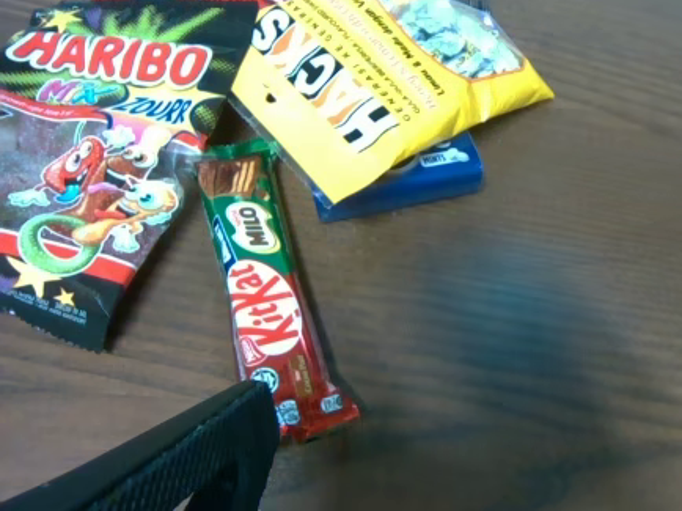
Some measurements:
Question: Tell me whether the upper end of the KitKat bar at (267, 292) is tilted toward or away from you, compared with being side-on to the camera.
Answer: Away

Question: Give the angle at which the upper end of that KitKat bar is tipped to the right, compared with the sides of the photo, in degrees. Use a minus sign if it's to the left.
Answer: -16

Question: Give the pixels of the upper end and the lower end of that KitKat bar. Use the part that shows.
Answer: (225, 145) and (310, 437)

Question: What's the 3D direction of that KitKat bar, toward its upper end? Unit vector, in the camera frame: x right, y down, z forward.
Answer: (-0.30, -0.82, 0.49)

